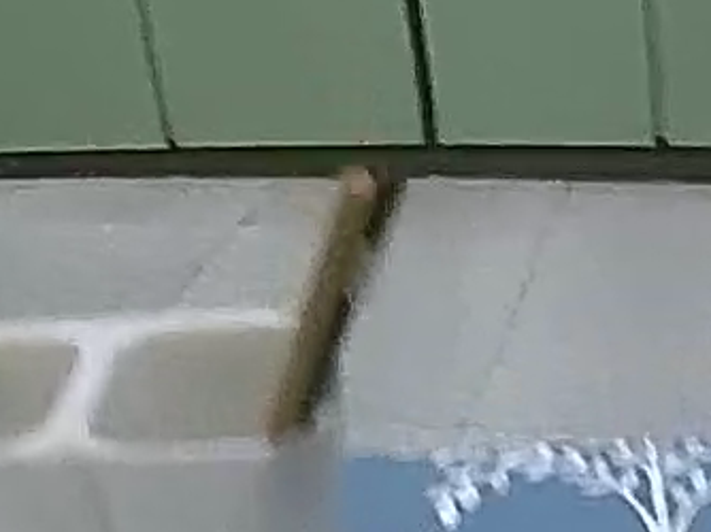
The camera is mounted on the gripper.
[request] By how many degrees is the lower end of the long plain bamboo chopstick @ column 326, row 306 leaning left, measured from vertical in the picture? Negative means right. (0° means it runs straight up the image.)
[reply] 18
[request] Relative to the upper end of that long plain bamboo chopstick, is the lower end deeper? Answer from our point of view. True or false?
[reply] True
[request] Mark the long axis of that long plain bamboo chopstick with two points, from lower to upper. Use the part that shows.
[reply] column 282, row 442 and column 368, row 169
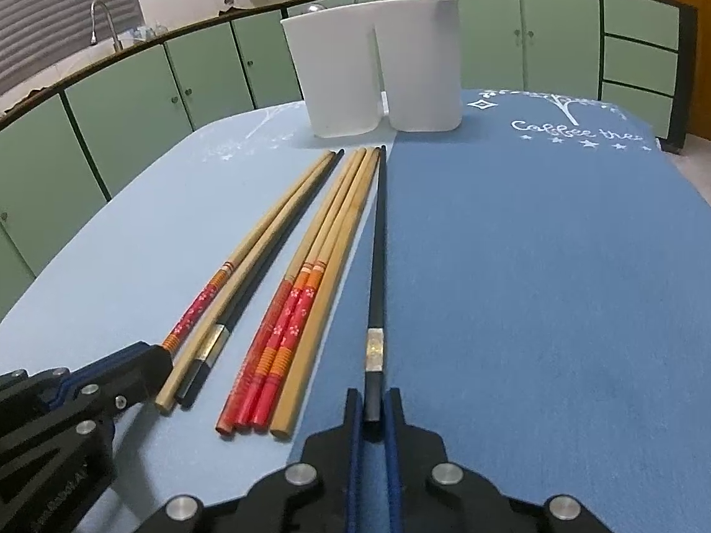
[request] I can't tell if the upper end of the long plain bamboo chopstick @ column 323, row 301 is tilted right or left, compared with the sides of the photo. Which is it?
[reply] Right
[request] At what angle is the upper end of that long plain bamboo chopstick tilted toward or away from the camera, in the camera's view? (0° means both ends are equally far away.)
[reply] Away by 50°
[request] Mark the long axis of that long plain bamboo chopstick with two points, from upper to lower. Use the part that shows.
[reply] column 372, row 166 and column 279, row 438
